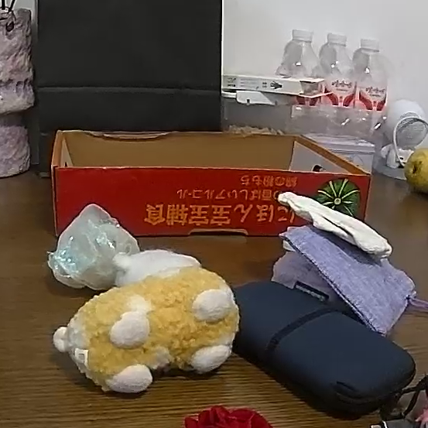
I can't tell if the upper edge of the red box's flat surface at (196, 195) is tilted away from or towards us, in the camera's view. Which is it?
towards us
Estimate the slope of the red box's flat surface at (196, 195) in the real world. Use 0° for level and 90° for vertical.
89°
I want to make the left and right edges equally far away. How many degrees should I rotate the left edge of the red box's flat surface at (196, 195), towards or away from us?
turn it 12° away from us
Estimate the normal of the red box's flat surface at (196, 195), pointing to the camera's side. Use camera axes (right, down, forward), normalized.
[0.22, 0.33, -0.92]
